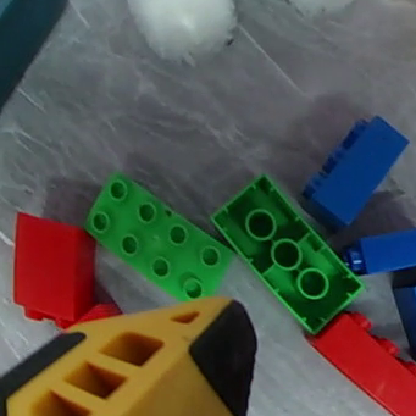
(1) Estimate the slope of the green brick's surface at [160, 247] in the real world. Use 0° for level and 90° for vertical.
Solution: 0 degrees.
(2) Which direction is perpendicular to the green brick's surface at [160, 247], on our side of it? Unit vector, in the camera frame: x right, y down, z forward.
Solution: x=-0.05, y=-0.15, z=-0.99
